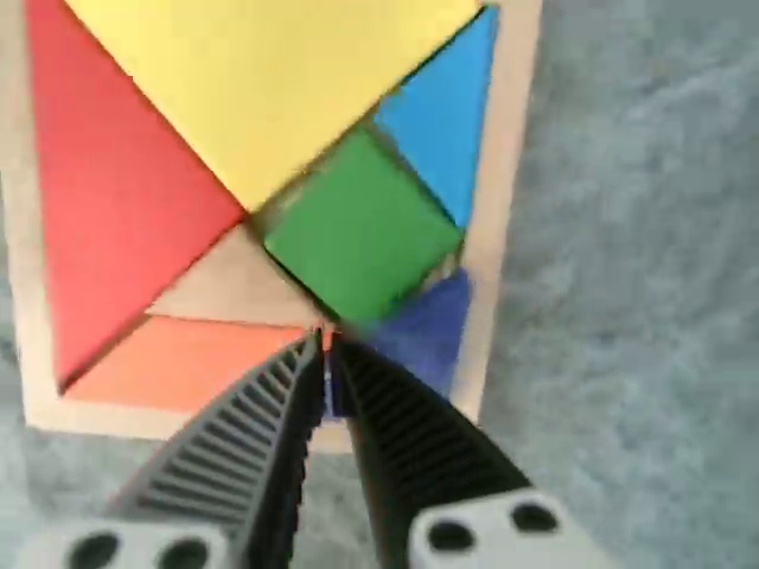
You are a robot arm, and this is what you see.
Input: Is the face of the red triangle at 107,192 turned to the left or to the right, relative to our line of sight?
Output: left
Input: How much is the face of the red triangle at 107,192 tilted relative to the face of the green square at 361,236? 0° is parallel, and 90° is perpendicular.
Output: 6°
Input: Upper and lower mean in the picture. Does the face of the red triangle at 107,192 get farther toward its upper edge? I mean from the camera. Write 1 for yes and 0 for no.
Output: 0
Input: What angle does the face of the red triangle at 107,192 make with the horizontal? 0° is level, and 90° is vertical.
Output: 3°
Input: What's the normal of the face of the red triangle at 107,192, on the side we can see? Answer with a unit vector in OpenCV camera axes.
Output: [-0.11, 0.27, -0.96]
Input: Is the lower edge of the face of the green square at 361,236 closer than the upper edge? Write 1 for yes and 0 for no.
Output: 0
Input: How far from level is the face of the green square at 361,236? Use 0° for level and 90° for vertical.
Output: 3°
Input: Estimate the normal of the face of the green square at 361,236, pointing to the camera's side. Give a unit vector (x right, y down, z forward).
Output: [0.00, 0.27, -0.96]
